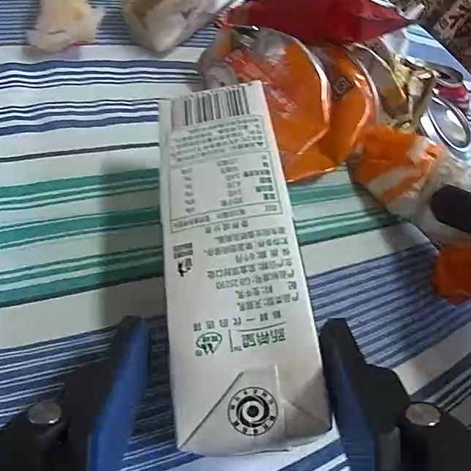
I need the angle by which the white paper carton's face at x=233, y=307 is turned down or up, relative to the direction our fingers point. Up by 42°
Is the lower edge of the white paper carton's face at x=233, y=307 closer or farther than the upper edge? Closer
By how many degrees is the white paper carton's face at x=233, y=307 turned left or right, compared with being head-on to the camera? Left by 8°
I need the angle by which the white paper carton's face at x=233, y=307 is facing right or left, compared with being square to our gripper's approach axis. Left by 12°
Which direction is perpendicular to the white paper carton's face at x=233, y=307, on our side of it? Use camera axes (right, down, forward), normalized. (-0.13, -0.38, -0.92)
